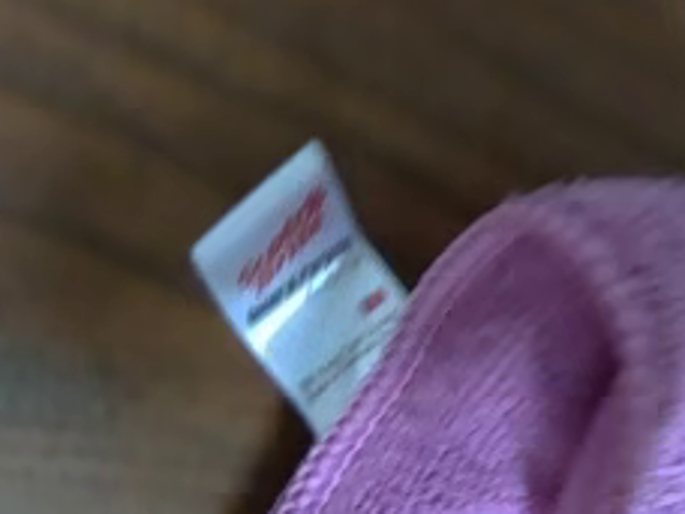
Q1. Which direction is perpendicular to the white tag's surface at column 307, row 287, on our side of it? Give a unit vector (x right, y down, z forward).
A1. x=0.29, y=0.10, z=-0.95

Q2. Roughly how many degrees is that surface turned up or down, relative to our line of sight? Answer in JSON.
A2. {"direction": "down", "degrees": 8}

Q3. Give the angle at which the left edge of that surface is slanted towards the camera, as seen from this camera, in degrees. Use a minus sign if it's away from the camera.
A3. 15

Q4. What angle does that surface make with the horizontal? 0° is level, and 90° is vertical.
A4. 2 degrees.

